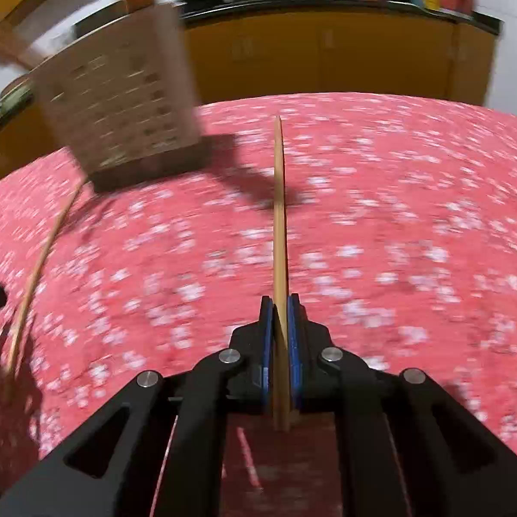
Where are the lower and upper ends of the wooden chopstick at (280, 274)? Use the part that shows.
(282, 431) and (278, 116)
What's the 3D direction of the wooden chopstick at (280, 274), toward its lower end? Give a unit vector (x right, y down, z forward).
[-0.04, 0.82, -0.58]
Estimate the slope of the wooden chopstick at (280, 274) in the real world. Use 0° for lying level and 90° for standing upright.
1°
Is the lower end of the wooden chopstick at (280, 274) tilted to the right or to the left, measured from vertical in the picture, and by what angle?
1° to the right
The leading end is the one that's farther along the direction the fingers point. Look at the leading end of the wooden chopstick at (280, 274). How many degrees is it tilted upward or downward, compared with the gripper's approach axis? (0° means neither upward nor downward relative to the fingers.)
35° upward
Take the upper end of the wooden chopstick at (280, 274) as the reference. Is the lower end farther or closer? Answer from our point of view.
closer
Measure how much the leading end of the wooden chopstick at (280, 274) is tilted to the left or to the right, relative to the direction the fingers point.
1° to the left
